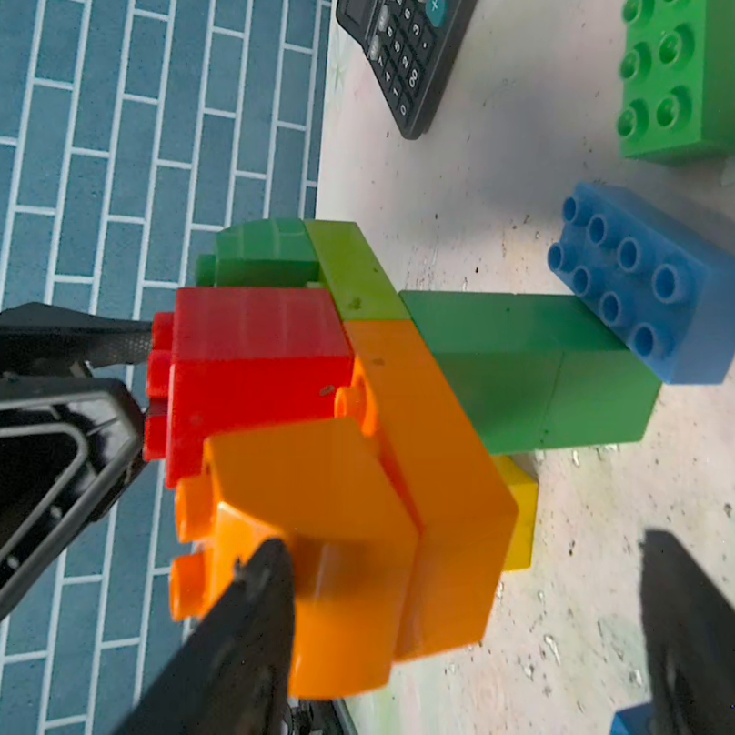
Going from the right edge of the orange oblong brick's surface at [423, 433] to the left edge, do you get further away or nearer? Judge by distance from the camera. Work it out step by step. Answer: Normal (right, down, forward): x=0.13, y=-0.82, z=-0.56
Result: nearer
